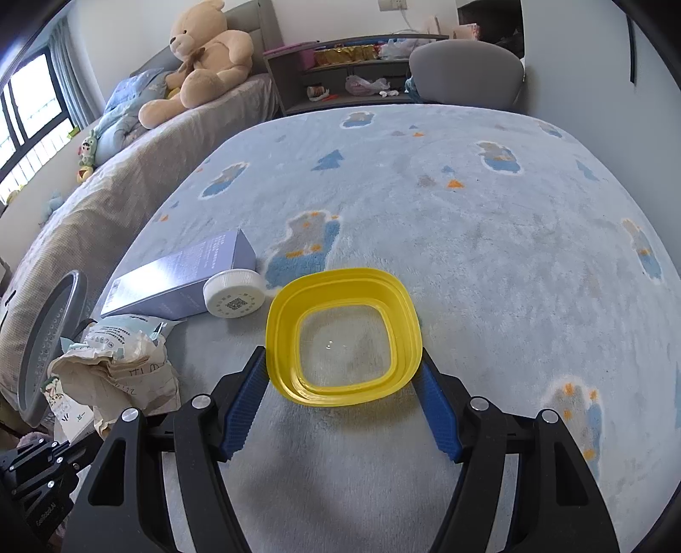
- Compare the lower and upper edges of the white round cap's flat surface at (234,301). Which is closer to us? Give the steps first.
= Normal (right, down, forward): x=0.35, y=0.78, z=-0.52
Result: Upper.
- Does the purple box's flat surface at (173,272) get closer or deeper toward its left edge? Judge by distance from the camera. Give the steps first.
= Normal (right, down, forward): x=-0.18, y=-0.61, z=-0.77
Result: Deeper.
